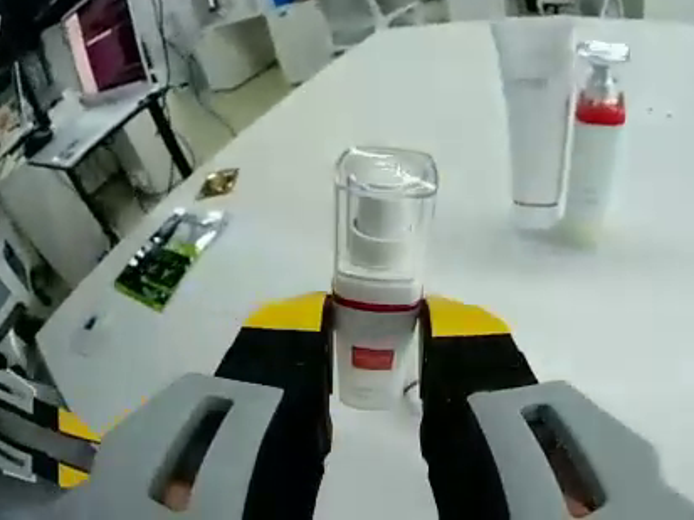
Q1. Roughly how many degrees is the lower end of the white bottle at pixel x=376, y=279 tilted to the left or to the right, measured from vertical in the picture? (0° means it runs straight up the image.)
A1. Left by 3°

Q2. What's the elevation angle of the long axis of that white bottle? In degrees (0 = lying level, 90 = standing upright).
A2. 65°

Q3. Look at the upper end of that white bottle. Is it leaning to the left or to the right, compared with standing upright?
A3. Right

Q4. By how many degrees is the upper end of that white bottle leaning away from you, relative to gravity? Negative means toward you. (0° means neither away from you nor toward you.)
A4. 15

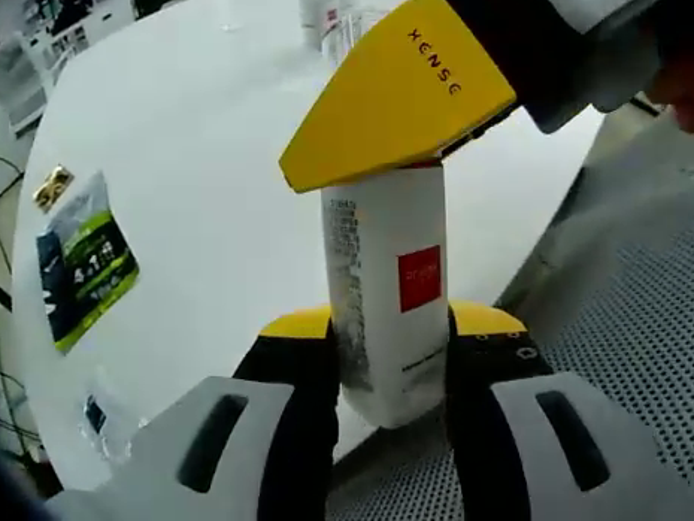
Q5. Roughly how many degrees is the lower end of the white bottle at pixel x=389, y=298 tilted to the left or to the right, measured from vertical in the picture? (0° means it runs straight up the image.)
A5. Right by 5°

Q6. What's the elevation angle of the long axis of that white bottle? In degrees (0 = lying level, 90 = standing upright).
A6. 49°

